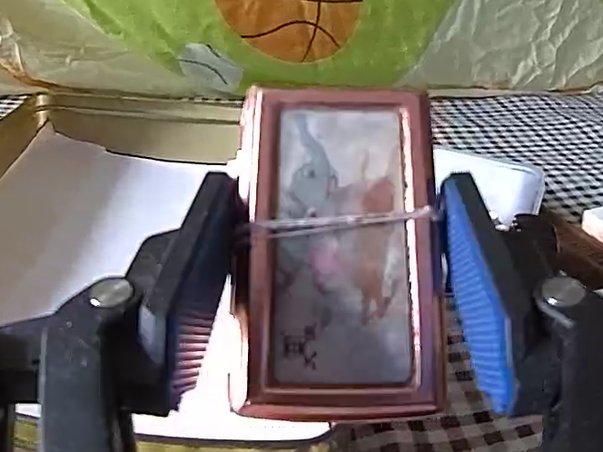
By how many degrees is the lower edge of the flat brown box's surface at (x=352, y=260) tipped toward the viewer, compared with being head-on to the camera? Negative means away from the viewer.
8
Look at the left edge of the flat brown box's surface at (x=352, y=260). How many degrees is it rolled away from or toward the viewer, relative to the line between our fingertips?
4° toward
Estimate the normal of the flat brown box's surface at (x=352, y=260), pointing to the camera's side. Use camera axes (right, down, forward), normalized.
x=0.02, y=-0.21, z=-0.98
